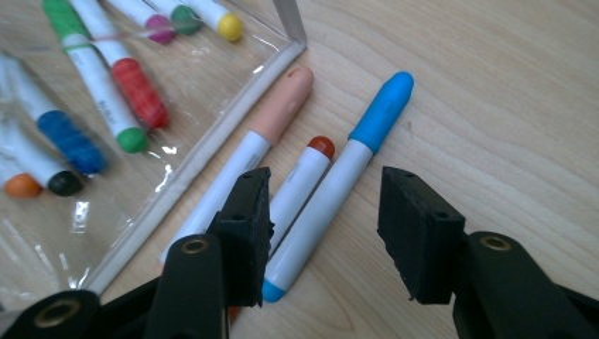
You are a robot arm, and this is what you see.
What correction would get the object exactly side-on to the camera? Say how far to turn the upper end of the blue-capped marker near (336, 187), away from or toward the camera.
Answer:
Turn it 9° toward the camera.
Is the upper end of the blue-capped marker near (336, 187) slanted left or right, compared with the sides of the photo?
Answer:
Right.
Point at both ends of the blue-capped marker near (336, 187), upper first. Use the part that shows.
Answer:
(410, 74) and (262, 298)
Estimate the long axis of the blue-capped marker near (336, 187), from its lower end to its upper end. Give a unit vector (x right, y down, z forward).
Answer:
(0.56, -0.82, 0.12)
